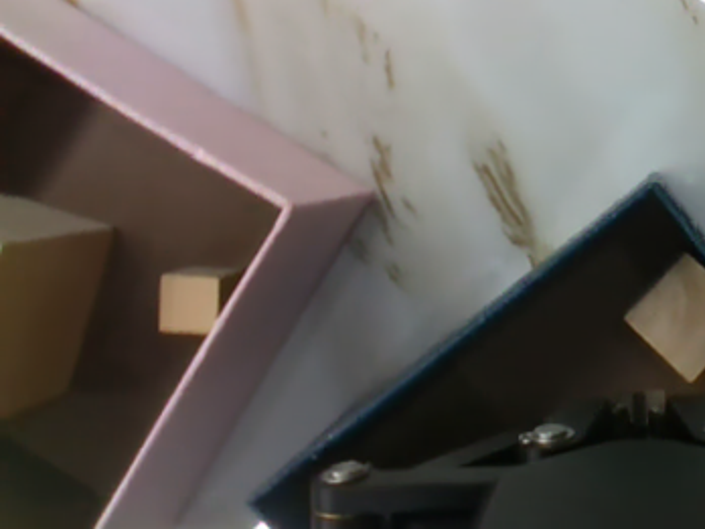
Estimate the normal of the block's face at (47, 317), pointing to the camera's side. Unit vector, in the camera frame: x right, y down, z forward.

x=0.92, y=0.30, z=-0.24

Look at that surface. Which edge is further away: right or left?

Right

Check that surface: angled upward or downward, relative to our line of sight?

Down

